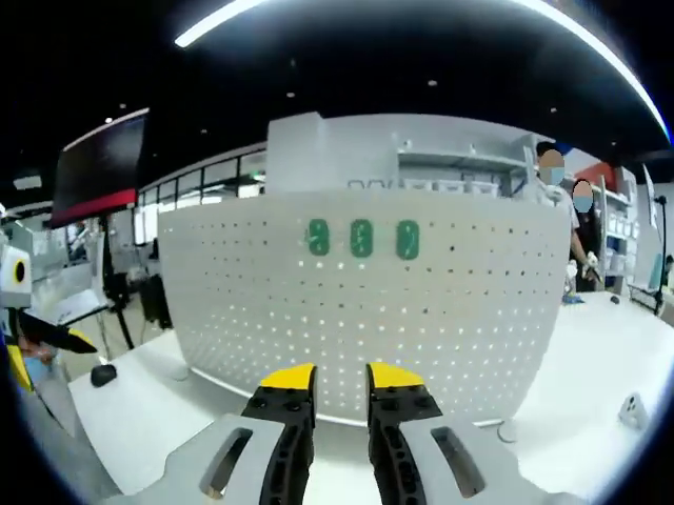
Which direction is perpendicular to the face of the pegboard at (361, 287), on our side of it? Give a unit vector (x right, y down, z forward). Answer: x=-0.26, y=0.14, z=-0.96
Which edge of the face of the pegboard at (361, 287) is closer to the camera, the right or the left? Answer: Right.
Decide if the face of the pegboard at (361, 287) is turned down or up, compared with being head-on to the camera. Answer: Down.
